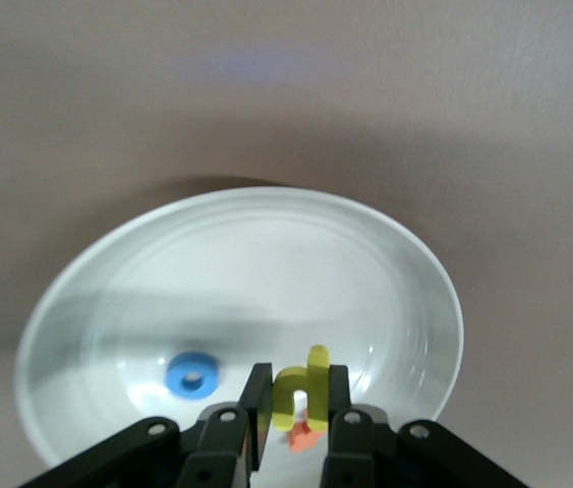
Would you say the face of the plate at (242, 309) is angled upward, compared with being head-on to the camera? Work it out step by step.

Normal (right, down, forward): (0.13, 0.43, -0.90)
Result: no

